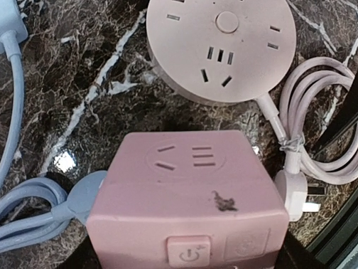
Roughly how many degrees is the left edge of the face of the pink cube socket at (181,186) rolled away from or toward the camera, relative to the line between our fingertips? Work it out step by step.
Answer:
Normal (right, down, forward): x=-0.02, y=-0.90, z=-0.43
Line between the fingertips: x=1.00, y=-0.02, z=-0.05
Result: 1 degree toward.
